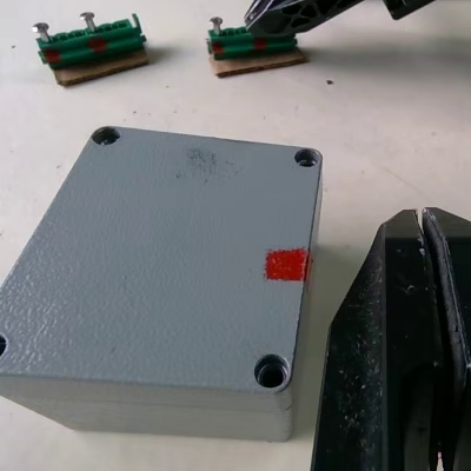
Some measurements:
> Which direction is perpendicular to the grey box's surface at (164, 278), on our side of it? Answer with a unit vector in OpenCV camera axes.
[-0.10, -0.54, -0.83]
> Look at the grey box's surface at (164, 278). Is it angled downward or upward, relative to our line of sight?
Upward.
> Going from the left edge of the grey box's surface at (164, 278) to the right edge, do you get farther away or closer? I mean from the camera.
Closer.
